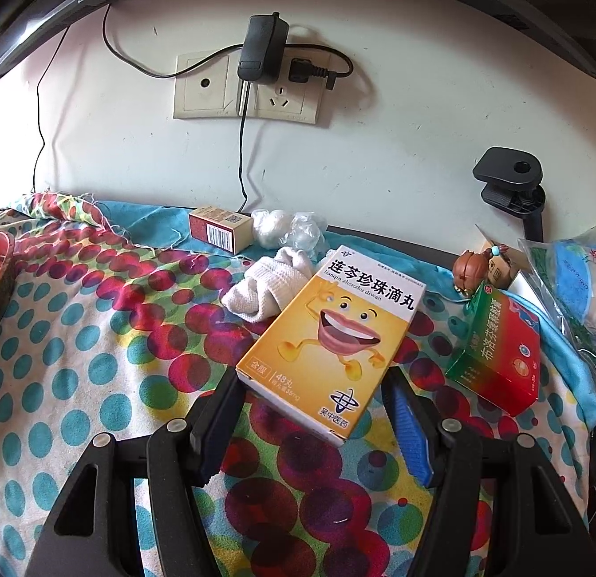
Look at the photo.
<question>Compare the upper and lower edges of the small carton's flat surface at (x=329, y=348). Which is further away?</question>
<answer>upper</answer>
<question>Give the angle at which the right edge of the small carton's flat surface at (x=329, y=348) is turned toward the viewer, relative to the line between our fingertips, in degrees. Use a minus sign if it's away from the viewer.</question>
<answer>-2</answer>
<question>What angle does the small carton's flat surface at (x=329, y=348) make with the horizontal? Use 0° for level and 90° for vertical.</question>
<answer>15°</answer>
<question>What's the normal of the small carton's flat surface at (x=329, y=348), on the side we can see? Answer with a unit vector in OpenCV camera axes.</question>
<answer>x=0.00, y=-0.60, z=-0.80</answer>
